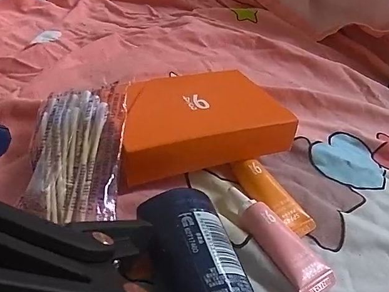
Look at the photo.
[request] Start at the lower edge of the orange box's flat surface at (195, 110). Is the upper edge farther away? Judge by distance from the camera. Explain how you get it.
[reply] Normal (right, down, forward): [0.07, -0.81, -0.58]
Result: yes
